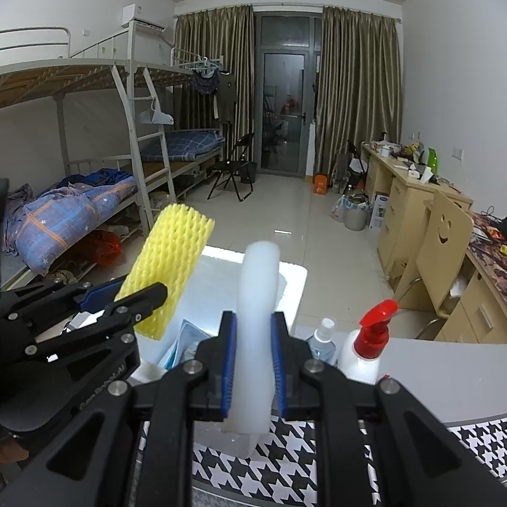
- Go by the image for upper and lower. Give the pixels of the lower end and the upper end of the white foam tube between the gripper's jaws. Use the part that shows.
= column 250, row 433 and column 260, row 241
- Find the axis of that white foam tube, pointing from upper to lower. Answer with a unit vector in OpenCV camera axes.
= [-0.05, 0.84, -0.54]
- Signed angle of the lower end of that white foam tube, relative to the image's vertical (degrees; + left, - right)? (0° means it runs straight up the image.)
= 3
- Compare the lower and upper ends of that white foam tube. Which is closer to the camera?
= Lower.
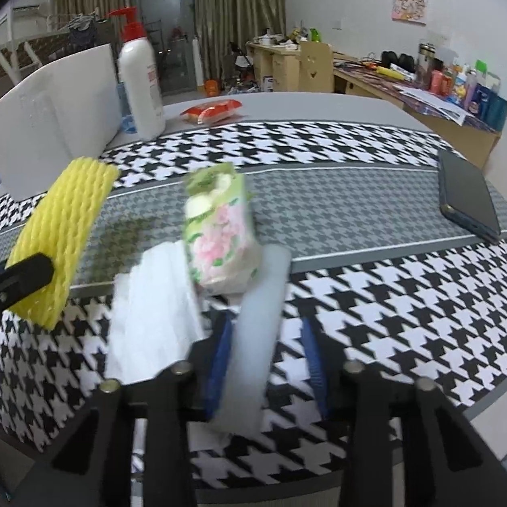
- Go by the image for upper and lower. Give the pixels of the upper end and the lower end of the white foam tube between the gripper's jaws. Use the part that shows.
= column 278, row 244 and column 231, row 434
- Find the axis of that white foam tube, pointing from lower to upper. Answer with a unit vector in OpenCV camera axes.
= [0.24, -0.79, 0.56]
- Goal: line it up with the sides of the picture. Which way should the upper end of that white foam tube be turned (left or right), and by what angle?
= Turn it 14° left.
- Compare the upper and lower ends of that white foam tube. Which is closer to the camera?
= Lower.
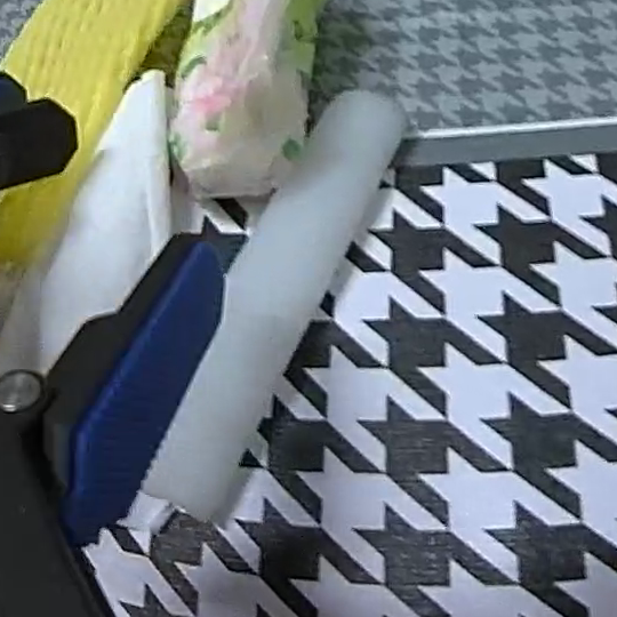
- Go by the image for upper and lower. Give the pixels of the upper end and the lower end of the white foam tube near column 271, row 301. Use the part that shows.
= column 376, row 91 and column 175, row 509
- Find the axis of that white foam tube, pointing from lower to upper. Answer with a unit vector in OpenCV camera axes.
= [0.41, -0.88, 0.24]
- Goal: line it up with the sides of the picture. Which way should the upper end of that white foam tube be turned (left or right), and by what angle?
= Turn it 26° left.
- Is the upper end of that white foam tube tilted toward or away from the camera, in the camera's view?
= Away.
